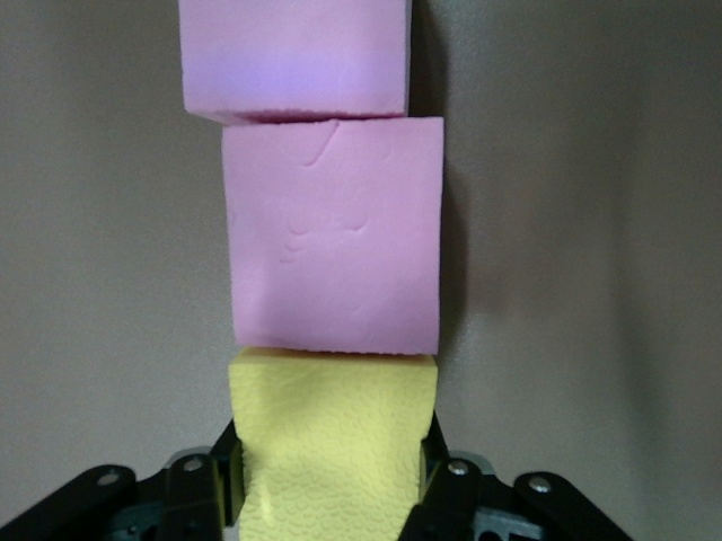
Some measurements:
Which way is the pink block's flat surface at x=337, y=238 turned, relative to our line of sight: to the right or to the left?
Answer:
to the left
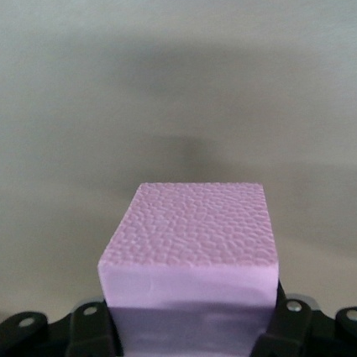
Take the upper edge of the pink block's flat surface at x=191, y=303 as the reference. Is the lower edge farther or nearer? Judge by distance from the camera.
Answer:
farther
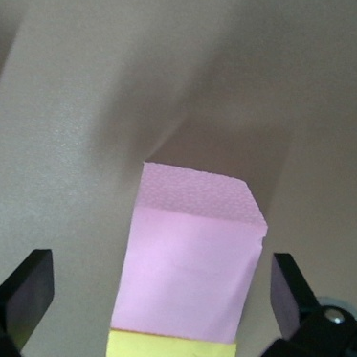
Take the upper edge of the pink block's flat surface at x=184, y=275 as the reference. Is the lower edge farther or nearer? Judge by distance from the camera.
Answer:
farther
